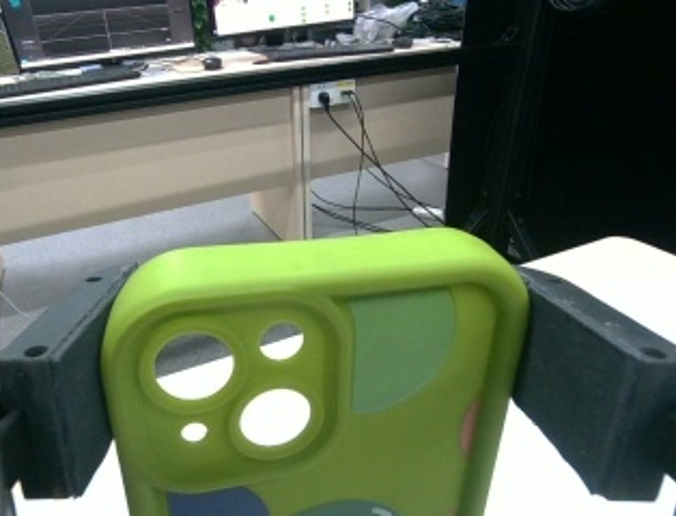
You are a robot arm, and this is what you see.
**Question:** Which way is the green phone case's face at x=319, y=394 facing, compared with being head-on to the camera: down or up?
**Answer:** Down

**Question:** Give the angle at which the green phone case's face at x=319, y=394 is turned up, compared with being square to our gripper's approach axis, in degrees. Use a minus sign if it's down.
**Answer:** -1

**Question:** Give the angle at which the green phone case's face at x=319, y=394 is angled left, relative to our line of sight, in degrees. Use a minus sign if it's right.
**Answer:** -16

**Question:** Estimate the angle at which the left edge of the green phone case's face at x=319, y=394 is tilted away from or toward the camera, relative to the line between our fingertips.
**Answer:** Toward by 8°

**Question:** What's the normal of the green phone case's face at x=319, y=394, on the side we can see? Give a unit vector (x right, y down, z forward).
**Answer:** (0.26, 0.31, -0.91)

